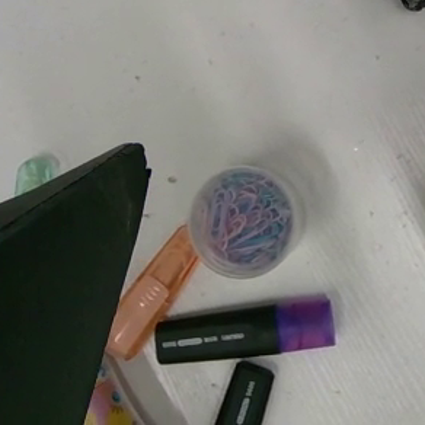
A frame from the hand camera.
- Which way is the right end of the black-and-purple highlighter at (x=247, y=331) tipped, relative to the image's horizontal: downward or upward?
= Up.
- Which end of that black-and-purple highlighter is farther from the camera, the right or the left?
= Left.
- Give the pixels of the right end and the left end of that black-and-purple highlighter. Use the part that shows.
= (x=334, y=318) and (x=155, y=345)
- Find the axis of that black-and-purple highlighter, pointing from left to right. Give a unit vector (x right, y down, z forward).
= (0.96, -0.13, -0.26)
